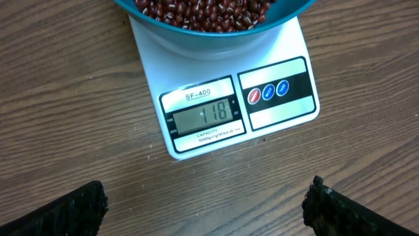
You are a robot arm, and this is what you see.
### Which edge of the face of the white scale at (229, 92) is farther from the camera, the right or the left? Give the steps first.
Normal (right, down, forward): x=0.11, y=0.04, z=-0.99
Result: The right edge

